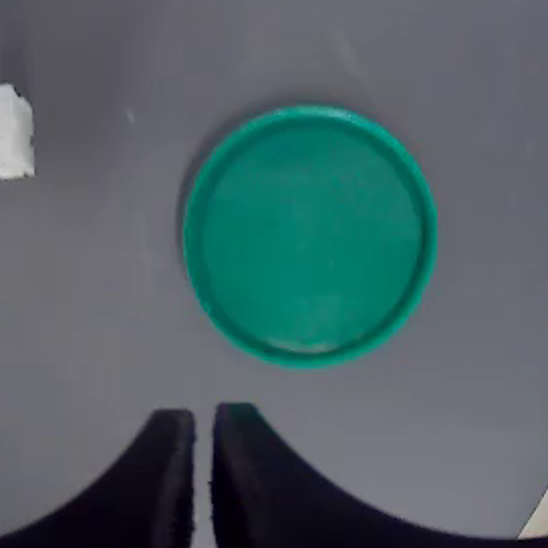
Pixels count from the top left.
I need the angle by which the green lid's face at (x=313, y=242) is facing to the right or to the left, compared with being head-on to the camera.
12 degrees to the right
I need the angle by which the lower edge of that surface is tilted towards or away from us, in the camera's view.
5 degrees towards us
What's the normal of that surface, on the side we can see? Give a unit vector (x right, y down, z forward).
[0.14, -0.03, -0.99]
